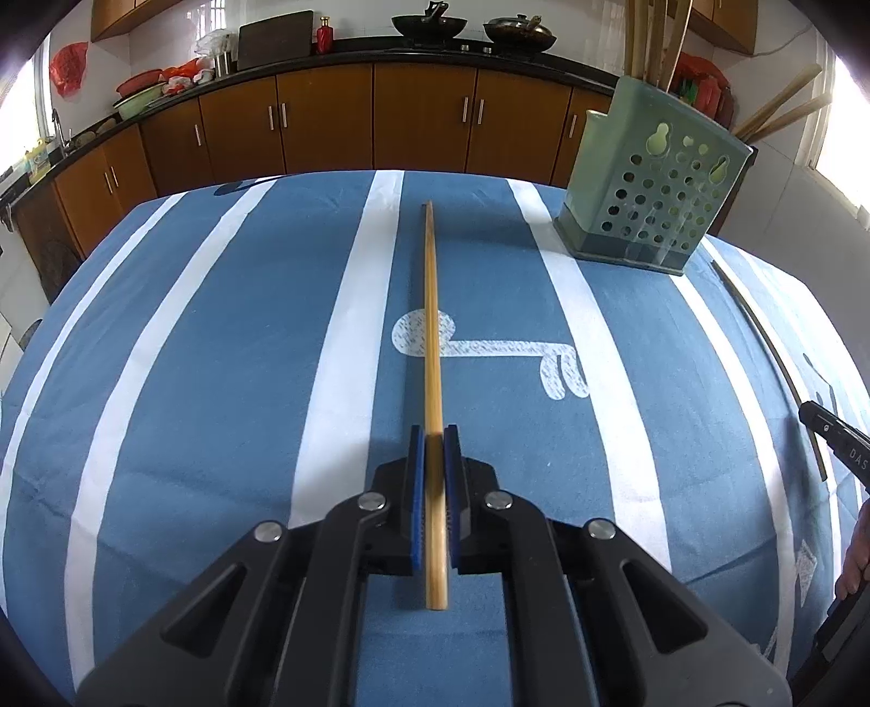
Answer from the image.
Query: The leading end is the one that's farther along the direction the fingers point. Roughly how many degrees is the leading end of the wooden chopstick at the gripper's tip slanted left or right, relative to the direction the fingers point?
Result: left by 1 degree
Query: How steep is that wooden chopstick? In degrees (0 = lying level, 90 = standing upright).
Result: 3 degrees
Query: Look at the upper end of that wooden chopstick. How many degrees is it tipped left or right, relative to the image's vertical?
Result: left by 1 degree
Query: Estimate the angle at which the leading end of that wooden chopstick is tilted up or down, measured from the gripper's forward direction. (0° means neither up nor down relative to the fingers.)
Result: up by 34 degrees
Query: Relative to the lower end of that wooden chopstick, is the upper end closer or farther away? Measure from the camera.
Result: farther away
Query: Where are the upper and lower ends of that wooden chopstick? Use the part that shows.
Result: [429, 200] and [438, 609]
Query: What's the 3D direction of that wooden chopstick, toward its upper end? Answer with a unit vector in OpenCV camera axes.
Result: [-0.02, -0.75, 0.66]
